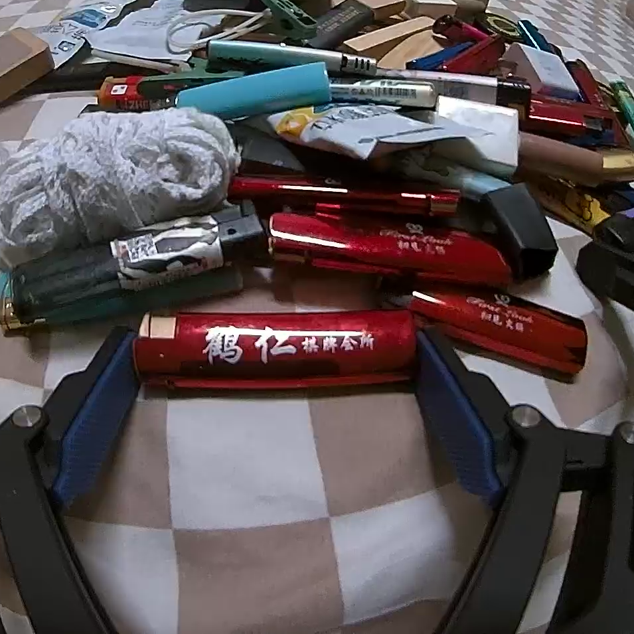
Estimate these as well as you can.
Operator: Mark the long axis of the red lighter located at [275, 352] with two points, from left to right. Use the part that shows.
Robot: [133, 350] and [416, 343]
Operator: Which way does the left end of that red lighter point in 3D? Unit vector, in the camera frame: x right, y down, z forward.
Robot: (-0.99, 0.04, -0.12)
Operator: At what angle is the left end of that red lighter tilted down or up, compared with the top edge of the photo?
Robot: 1 deg down
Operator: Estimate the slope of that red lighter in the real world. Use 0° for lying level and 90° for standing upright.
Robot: 3 deg
